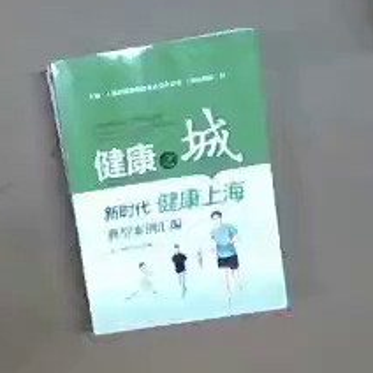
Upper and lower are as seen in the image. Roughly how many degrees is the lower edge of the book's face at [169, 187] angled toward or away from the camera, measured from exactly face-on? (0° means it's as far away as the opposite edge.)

away by 6°

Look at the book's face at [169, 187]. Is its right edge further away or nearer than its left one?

further away

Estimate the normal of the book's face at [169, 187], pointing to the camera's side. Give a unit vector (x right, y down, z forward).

x=0.17, y=0.10, z=-0.98

